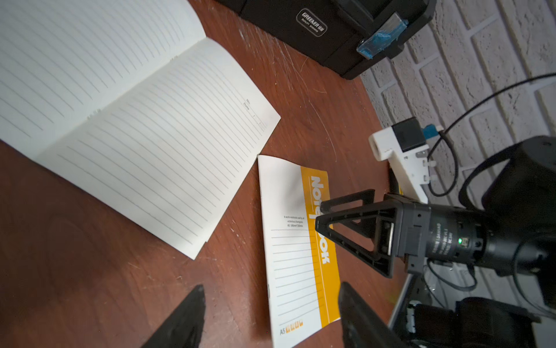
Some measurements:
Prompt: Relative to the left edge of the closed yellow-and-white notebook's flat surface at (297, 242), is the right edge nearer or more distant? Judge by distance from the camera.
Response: more distant

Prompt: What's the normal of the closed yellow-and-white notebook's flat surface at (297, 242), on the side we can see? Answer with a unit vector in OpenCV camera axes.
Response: [0.60, -0.29, -0.74]

